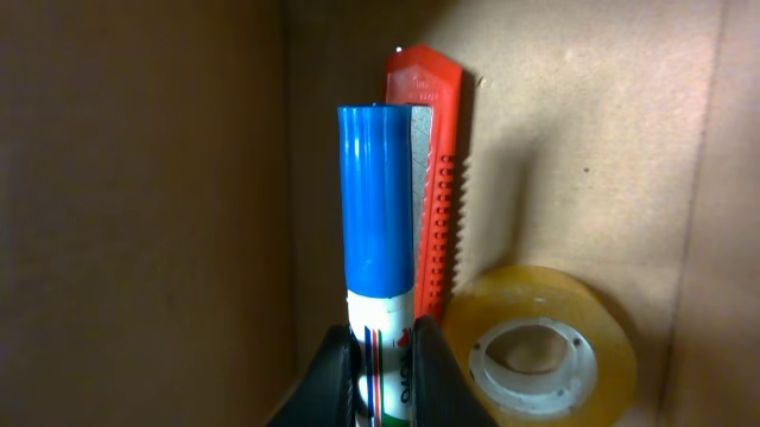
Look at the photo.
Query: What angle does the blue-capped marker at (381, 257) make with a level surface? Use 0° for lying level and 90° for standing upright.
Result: 3°
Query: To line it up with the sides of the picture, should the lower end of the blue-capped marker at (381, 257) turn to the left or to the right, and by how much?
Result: turn it left by 3°
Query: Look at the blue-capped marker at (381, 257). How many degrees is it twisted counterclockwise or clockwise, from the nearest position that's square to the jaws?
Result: CCW by 3°
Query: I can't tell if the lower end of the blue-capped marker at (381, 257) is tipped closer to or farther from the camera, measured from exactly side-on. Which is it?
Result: farther
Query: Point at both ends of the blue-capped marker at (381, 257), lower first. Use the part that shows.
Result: (388, 424) and (374, 105)
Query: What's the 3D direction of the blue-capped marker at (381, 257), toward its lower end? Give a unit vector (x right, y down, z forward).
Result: (0.04, 0.97, 0.24)
